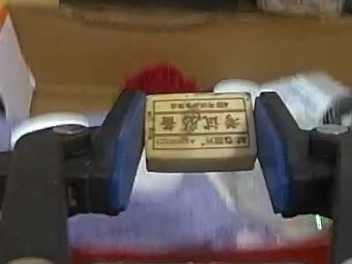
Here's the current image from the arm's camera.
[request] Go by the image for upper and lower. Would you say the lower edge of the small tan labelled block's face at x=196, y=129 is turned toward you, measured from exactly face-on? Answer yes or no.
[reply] yes
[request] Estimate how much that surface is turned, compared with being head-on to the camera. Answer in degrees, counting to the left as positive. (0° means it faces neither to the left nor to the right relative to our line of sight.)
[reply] 0
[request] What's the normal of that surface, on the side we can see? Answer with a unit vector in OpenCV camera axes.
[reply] [-0.04, -0.45, -0.89]
